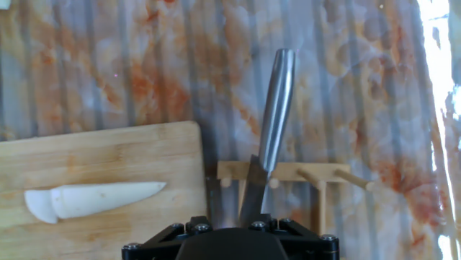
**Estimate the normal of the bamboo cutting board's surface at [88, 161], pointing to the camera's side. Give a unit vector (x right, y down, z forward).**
(-0.01, -0.04, -1.00)

